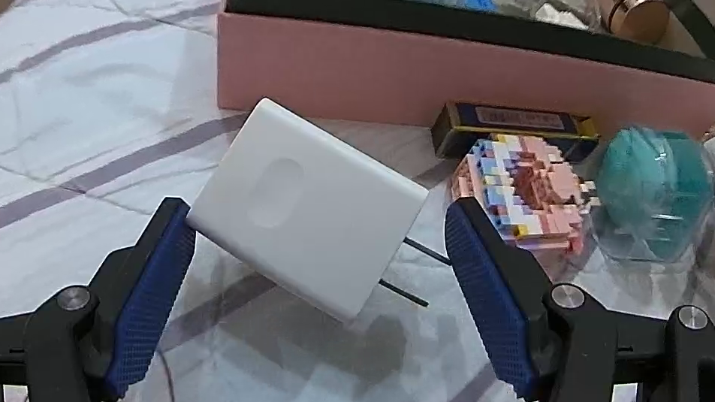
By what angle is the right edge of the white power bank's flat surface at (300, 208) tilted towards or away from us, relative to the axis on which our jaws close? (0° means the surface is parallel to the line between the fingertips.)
8° towards us
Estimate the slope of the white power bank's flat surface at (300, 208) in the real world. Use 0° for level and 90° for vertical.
33°
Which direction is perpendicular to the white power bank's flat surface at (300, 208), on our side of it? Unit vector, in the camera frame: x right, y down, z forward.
(-0.04, -0.03, -1.00)
